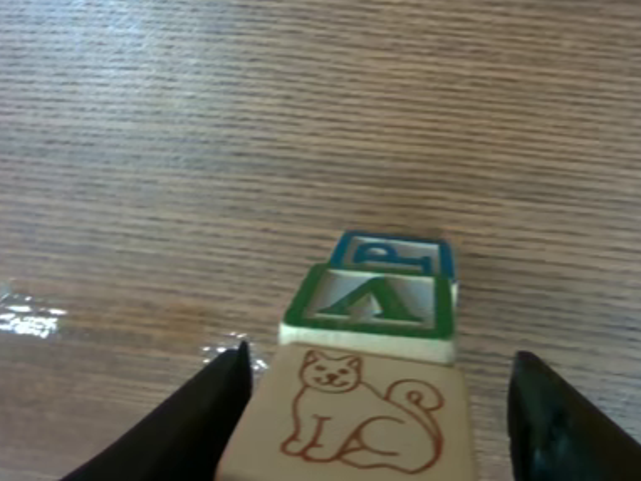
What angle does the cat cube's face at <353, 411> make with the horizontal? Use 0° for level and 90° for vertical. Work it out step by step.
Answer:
Normal (right, down, forward): [0.05, -0.91, -0.40]
Up: [-0.20, 0.31, -0.93]
Result: 85°
